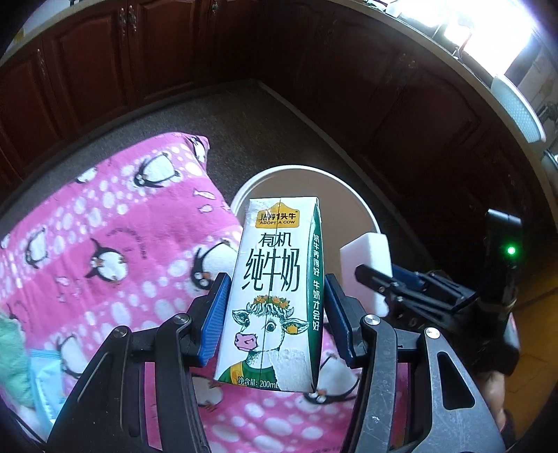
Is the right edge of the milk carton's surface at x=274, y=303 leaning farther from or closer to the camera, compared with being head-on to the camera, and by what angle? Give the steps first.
Normal (right, down, forward): (-0.10, -0.57, -0.82)
Result: closer by 7°
